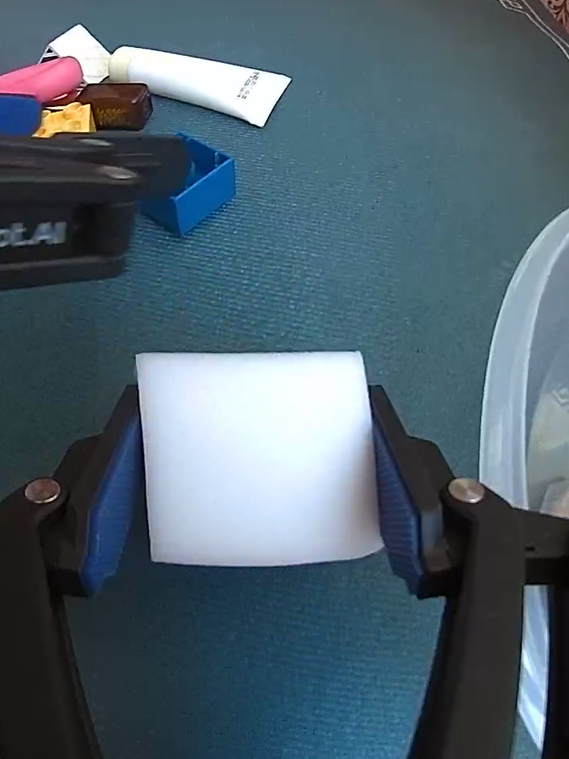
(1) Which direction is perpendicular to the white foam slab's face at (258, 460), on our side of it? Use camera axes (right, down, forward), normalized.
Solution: x=0.09, y=-0.25, z=-0.96
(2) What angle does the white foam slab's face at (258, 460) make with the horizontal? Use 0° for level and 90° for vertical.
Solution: 12 deg.
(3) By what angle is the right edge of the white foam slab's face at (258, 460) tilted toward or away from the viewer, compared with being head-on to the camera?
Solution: 3 deg away from the viewer.
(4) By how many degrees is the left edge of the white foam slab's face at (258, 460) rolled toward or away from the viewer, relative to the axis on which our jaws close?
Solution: 2 deg toward the viewer.
